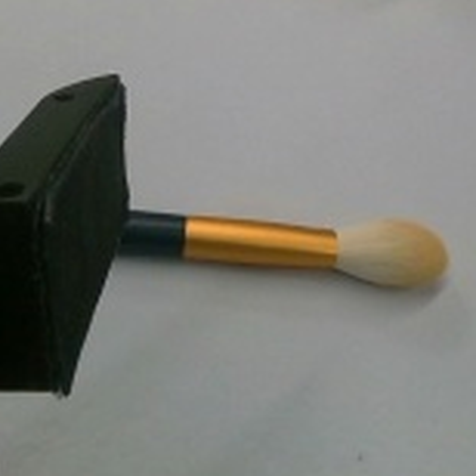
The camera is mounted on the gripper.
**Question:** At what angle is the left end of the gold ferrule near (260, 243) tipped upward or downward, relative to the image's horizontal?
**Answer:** upward by 5°

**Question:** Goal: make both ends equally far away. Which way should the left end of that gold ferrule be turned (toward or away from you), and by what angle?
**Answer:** turn it away from me by 6°

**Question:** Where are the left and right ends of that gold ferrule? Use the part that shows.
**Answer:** (184, 236) and (336, 250)

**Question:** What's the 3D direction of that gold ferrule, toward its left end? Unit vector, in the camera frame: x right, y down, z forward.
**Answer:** x=-0.99, y=-0.09, z=-0.07

